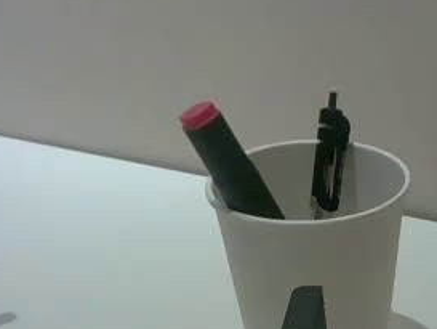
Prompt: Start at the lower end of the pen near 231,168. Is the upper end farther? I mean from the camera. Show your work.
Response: Ends: upper 189,109; lower 271,226
Axis, lower to upper (right, down, forward): (-0.50, -0.74, -0.45)
Result: No

